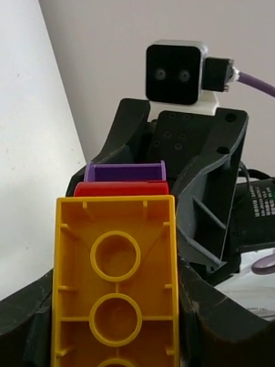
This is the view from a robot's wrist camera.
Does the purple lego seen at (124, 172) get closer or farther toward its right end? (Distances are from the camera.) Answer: closer
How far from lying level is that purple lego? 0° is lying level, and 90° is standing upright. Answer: 78 degrees
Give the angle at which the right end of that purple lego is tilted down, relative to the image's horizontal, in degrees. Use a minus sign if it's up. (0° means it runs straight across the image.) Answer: -1
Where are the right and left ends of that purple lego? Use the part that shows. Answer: (165, 172) and (83, 173)
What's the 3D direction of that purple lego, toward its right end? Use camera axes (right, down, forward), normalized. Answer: (0.99, -0.01, -0.16)
